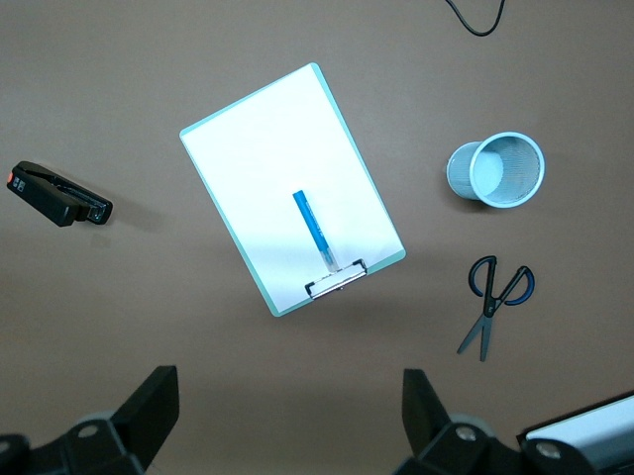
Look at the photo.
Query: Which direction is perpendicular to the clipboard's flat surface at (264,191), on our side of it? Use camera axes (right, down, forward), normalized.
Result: x=-0.04, y=0.13, z=-0.99
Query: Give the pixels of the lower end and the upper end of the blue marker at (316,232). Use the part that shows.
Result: (335,272) and (296,192)
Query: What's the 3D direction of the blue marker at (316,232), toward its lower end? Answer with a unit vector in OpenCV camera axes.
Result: x=0.43, y=0.89, z=0.17
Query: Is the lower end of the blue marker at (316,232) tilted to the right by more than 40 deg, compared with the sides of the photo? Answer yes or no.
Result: no
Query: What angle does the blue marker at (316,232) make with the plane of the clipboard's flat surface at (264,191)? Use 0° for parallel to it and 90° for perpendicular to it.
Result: 4 deg
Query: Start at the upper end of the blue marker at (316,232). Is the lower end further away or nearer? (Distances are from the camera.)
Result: further away
